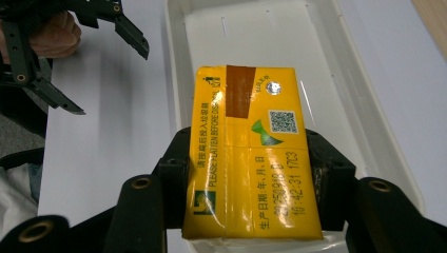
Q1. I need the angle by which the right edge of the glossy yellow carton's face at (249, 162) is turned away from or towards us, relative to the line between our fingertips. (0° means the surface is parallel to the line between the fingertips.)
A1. 1° towards us

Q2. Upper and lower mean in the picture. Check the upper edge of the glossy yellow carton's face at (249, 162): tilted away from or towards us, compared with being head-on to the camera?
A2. away from us

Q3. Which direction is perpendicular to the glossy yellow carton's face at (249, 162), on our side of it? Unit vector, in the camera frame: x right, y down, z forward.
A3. x=-0.01, y=-0.42, z=-0.91

